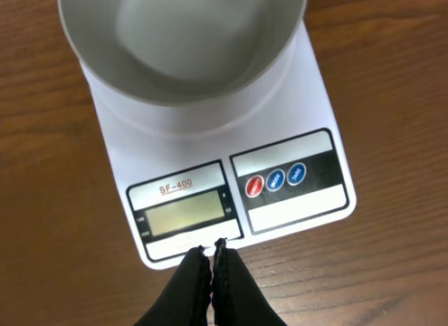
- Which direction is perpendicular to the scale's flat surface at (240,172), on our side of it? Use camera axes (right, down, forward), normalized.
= x=0.00, y=0.06, z=-1.00
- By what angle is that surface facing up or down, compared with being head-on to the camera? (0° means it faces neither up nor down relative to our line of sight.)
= down by 5°
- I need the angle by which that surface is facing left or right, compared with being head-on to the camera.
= right by 3°
